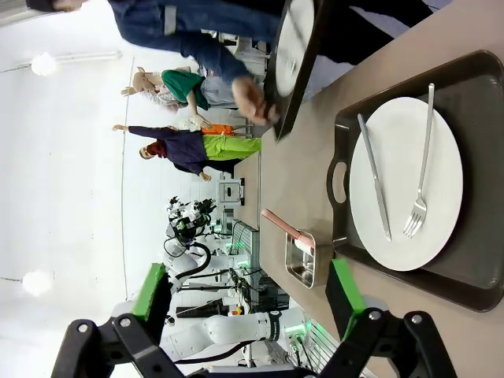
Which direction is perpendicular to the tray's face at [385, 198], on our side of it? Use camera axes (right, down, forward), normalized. [-0.95, -0.02, -0.32]
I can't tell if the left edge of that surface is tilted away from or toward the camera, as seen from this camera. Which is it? Away.
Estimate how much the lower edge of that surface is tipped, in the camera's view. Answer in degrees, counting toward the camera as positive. 1
